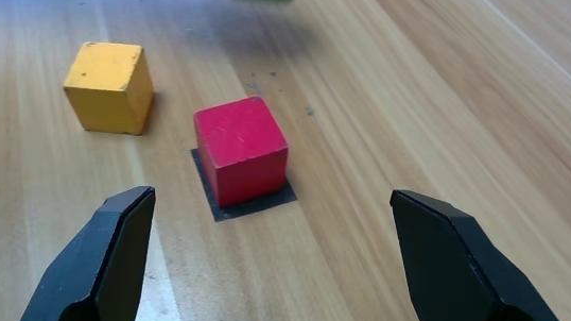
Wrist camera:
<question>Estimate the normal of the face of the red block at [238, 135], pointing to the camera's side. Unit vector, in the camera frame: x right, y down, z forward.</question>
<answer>[0.08, -0.59, -0.81]</answer>
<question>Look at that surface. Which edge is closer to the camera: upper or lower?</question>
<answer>The lower edge</answer>
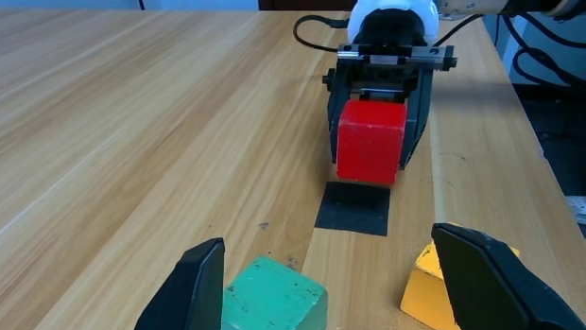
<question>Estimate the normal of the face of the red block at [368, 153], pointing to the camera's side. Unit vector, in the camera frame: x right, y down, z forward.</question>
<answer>[-0.28, 0.45, -0.85]</answer>
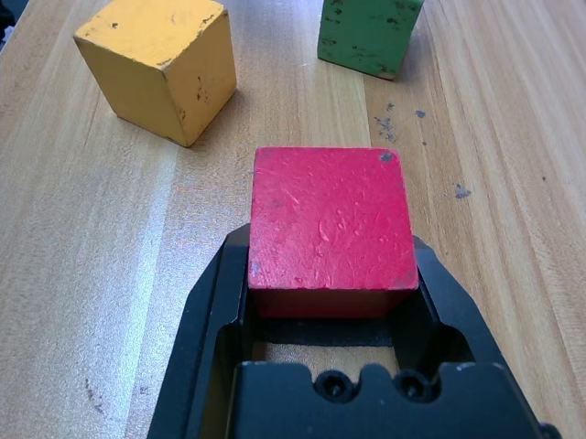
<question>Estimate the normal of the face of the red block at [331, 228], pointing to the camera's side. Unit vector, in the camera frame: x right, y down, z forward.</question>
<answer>[0.03, -0.40, -0.92]</answer>
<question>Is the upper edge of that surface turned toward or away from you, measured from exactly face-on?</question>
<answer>Away from me</answer>
